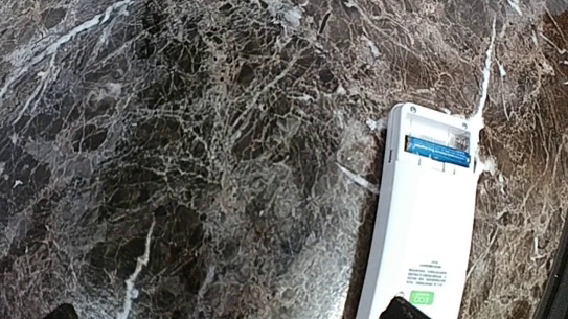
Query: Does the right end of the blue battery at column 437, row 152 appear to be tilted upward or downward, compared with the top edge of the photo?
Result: down
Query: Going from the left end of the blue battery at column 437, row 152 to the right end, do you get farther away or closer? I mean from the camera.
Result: farther away
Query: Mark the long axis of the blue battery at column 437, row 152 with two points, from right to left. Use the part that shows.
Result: column 470, row 160 and column 404, row 143
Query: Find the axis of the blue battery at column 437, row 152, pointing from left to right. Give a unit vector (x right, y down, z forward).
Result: [0.97, 0.22, 0.13]
